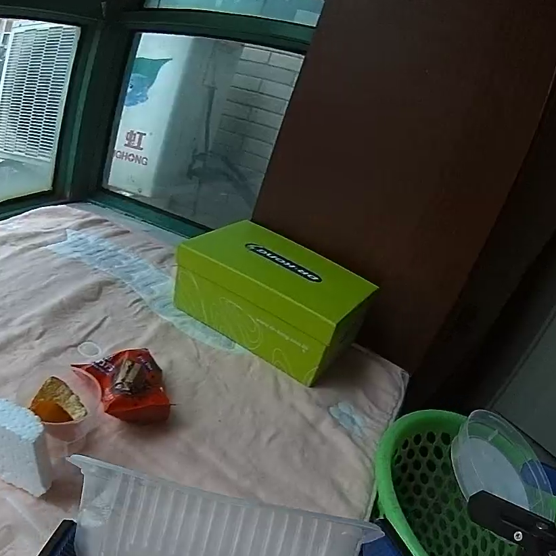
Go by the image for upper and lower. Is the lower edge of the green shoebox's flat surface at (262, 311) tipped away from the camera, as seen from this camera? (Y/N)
Y
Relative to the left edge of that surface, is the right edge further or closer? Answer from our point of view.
closer
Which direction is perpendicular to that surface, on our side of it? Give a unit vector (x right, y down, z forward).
[-0.51, 0.28, -0.81]
